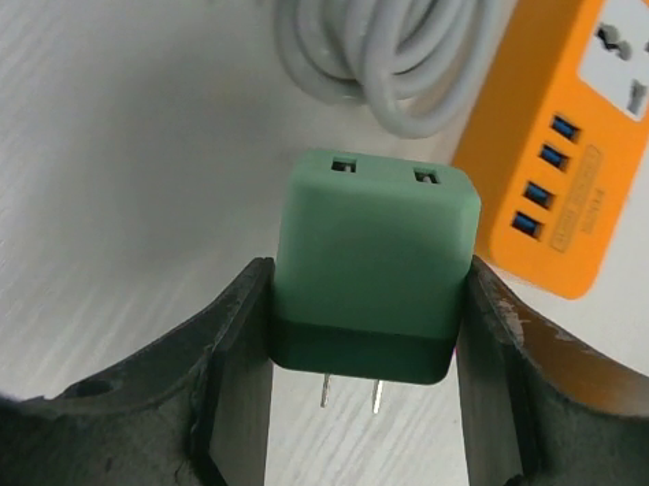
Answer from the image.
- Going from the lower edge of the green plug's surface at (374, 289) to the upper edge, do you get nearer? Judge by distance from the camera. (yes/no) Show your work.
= Normal (right, down, forward): (-0.06, 0.39, -0.92)
Result: Yes
